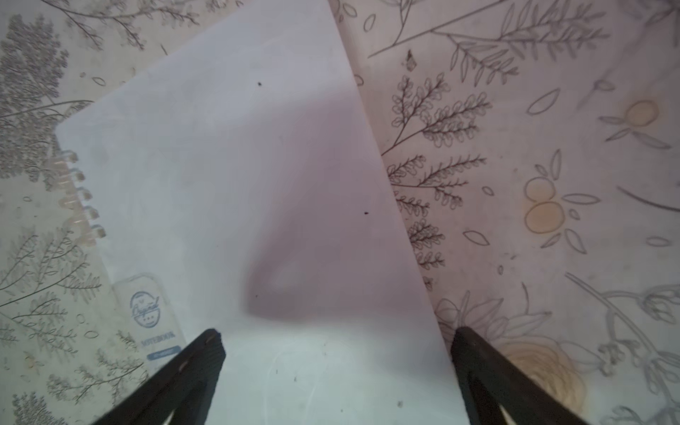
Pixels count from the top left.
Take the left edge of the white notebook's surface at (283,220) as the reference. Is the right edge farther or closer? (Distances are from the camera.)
closer
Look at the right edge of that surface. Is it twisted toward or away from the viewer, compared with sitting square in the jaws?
toward
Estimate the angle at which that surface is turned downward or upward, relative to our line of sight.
down by 9 deg
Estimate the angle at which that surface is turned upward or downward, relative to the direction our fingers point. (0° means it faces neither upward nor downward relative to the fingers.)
up by 21 deg
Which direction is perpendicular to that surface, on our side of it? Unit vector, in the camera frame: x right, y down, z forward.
(-0.16, 0.11, -0.98)
